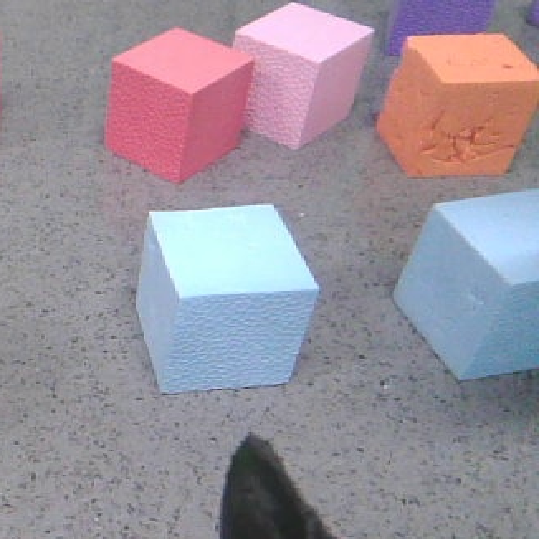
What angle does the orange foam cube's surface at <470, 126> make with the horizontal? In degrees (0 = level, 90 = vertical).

88°

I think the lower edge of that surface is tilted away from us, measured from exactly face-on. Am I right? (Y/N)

Y

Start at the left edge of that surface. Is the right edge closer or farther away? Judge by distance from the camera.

Farther away

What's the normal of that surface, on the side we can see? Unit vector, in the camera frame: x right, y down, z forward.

x=0.23, y=0.65, z=-0.72

